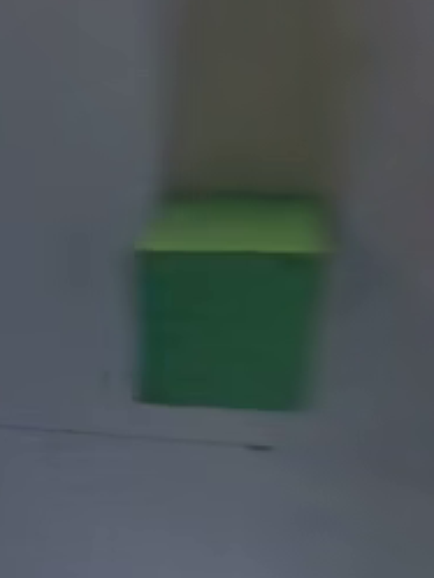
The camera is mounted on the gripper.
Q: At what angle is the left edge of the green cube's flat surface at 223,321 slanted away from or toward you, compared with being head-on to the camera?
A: 4 degrees away.
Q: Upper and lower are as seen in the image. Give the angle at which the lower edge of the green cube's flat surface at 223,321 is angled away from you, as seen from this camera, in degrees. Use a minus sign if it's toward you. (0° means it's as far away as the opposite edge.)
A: 23
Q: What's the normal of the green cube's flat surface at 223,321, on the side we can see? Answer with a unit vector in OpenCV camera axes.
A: (-0.07, 0.36, -0.93)
